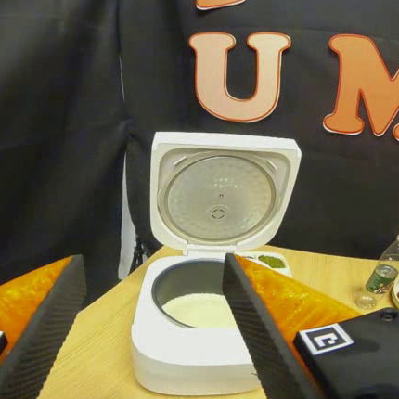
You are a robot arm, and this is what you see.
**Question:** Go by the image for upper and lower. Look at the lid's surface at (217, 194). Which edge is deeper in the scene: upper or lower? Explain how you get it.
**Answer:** Normal (right, down, forward): (0.03, 0.58, -0.81)
Result: Lower

